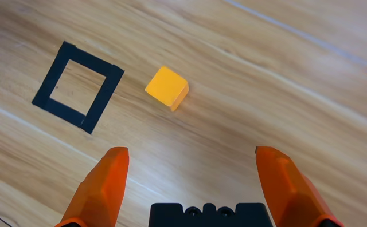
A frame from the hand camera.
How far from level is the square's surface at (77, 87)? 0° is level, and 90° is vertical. 0°.
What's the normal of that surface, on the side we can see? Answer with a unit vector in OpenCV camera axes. [-0.05, -0.17, -0.98]
